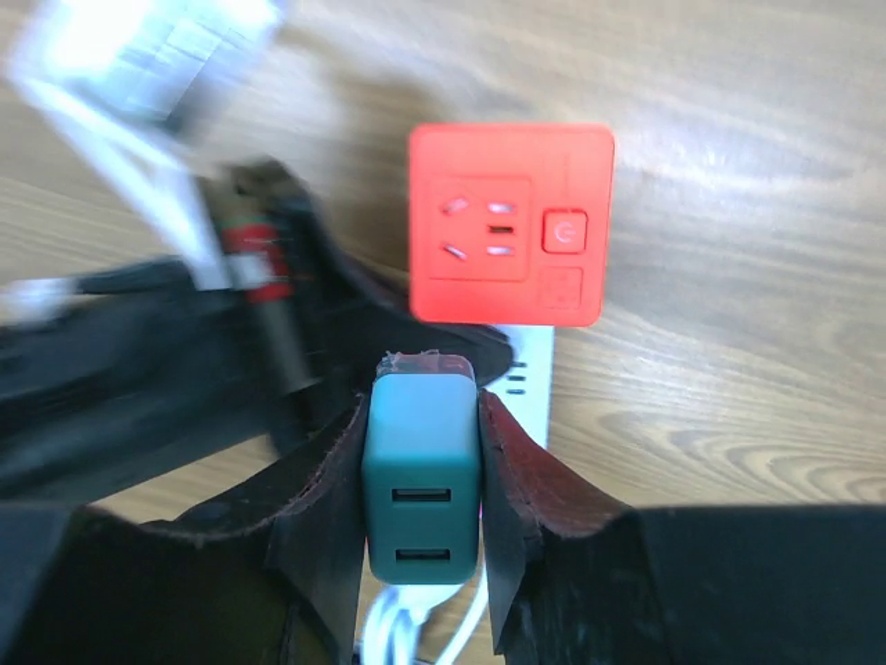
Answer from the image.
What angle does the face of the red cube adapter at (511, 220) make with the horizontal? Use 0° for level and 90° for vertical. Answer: 4 degrees
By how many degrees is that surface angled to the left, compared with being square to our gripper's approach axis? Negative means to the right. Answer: 6
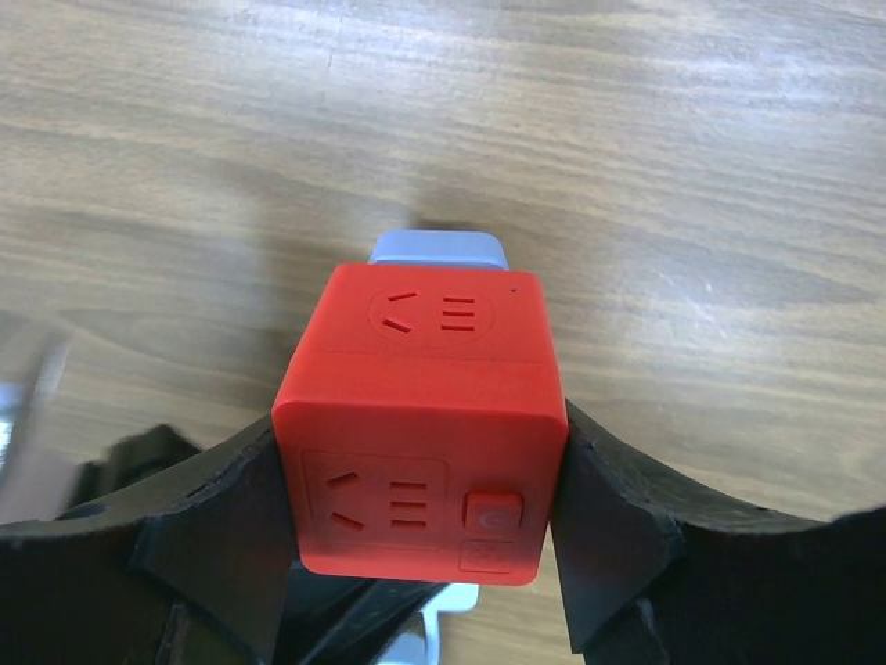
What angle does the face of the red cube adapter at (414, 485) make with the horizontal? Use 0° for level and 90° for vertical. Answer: 4 degrees
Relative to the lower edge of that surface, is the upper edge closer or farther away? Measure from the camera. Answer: Closer
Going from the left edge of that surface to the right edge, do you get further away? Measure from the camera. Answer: No
